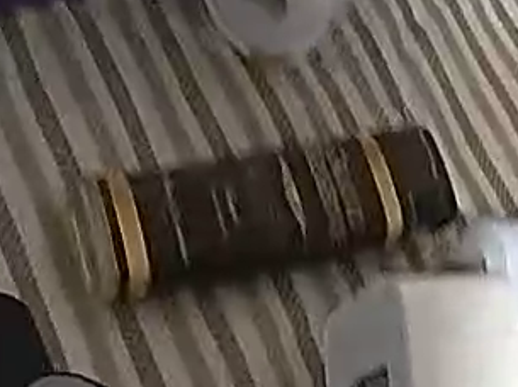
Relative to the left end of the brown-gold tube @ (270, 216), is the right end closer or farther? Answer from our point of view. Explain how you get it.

Ends: right (456, 172); left (81, 252)
Axis, left to right (right, down, forward): (0.84, -0.14, 0.52)
Result: Farther

